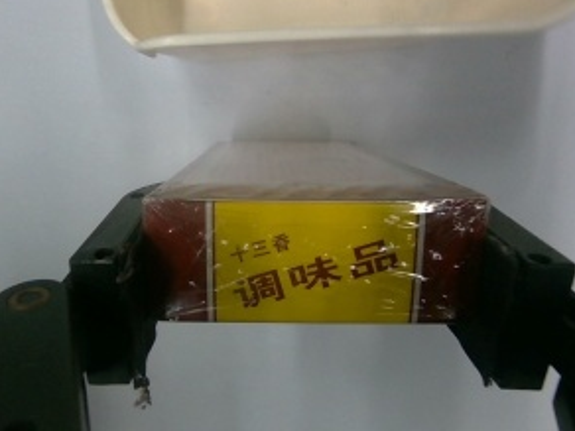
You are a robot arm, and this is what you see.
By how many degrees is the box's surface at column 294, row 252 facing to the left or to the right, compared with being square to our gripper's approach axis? 1 degree to the left.
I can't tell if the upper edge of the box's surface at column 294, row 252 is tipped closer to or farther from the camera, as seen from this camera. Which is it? Closer to the camera.
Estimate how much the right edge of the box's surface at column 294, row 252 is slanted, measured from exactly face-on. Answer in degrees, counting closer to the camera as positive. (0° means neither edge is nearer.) -5
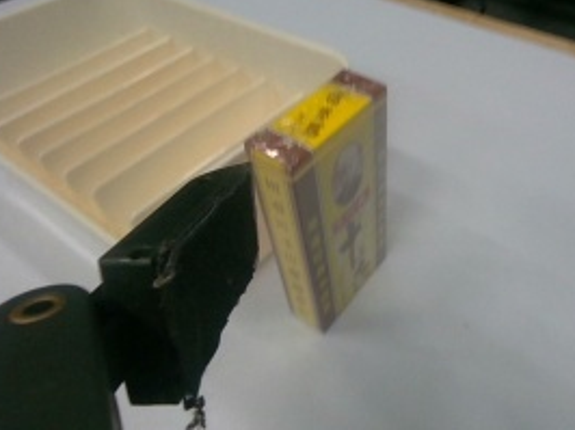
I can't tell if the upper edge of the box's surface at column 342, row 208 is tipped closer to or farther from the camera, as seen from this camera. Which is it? Closer to the camera.
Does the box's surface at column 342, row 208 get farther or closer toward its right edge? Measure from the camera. Farther.
